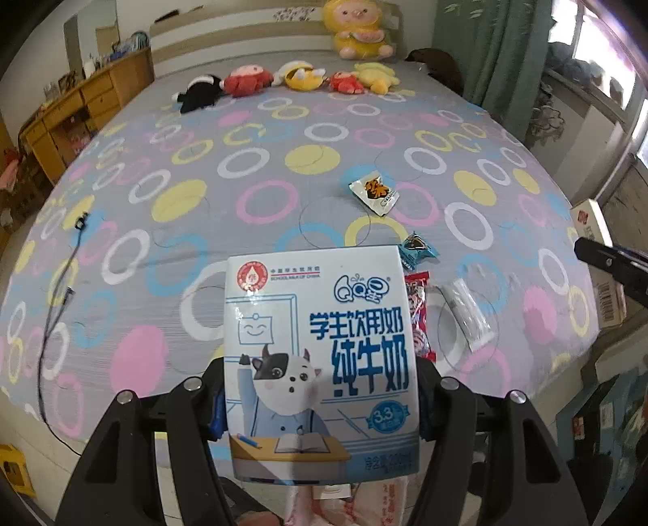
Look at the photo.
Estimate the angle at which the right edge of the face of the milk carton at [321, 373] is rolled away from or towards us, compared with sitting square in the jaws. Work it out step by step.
Normal (right, down, forward): x=0.01, y=-0.38, z=-0.93
Line between the fingertips: x=1.00, y=0.01, z=0.03
Result: towards by 1 deg
